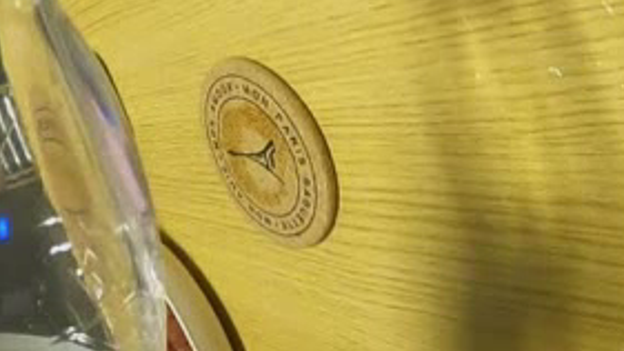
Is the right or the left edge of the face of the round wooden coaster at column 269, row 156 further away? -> Left.
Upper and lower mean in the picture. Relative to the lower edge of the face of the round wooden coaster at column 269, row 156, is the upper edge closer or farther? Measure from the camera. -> Closer.
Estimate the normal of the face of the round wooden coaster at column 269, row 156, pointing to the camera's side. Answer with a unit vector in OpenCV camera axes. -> (-0.78, 0.36, -0.51)
